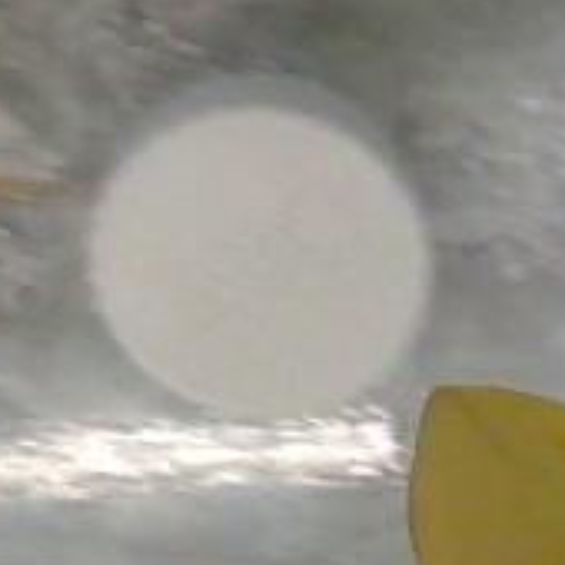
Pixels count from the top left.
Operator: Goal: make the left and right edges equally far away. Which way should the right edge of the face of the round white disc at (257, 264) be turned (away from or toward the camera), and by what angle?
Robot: turn it away from the camera by 2°
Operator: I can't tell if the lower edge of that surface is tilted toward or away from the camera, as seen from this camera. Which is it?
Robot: away
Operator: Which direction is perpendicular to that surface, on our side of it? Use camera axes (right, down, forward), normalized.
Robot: x=-0.01, y=0.34, z=-0.94
